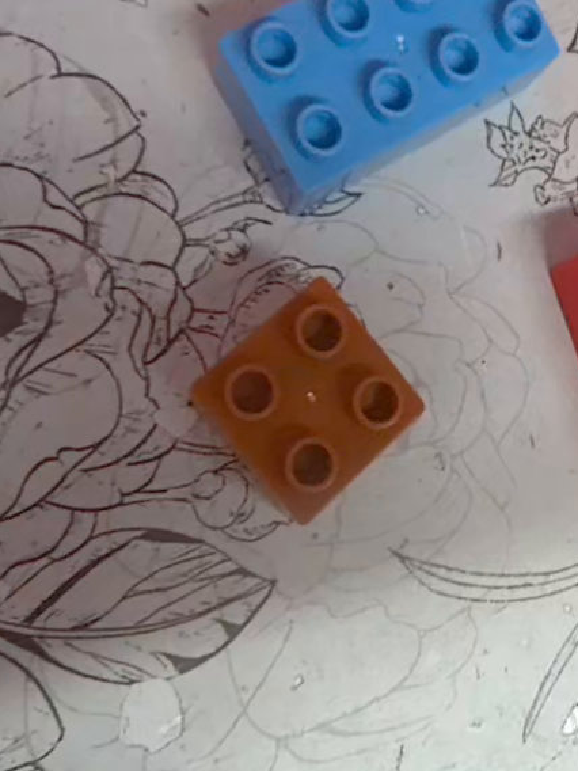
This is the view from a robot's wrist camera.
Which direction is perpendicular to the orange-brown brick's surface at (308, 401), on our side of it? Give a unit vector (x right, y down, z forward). (0.14, -0.06, -0.99)
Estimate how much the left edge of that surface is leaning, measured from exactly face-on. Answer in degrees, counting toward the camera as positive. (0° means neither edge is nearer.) 9
